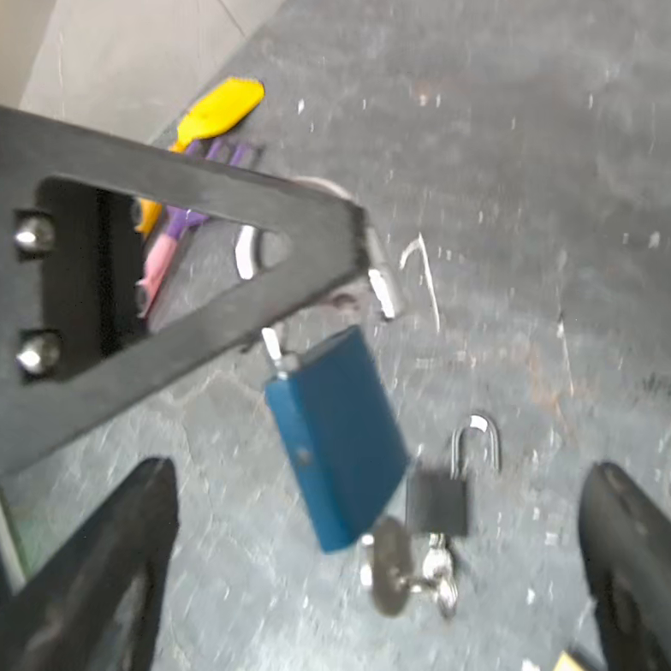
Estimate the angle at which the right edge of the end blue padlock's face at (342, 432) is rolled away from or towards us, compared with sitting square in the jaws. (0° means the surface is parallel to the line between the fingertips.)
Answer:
45° away from us
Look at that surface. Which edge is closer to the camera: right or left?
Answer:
the left edge
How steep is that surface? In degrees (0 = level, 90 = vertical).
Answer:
69°
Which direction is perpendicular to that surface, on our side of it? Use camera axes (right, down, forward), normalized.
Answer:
[0.67, -0.16, -0.73]
